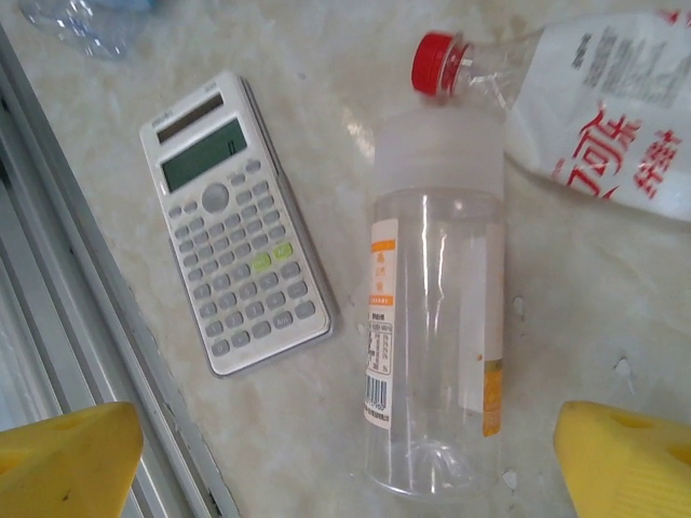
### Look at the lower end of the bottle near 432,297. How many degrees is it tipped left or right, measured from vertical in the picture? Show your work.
Ends: lower 431,501; upper 432,106
Result: 0 deg.

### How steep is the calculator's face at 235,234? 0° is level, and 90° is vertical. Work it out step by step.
Normal (right, down, forward): [-0.32, -0.11, -0.94]
Up: [-0.32, -0.09, -0.94]
Result: 1 deg.

